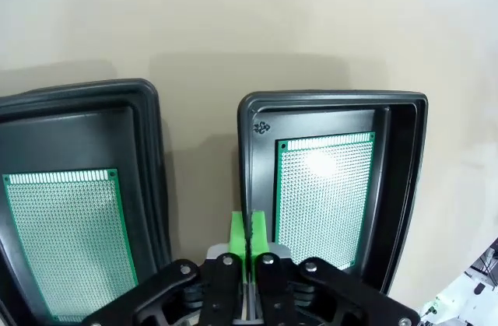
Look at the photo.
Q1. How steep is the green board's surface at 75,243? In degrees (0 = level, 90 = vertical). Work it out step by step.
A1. Normal (right, down, forward): x=0.35, y=0.26, z=-0.90
Up: x=0.36, y=0.25, z=-0.90
Result: 1 degree

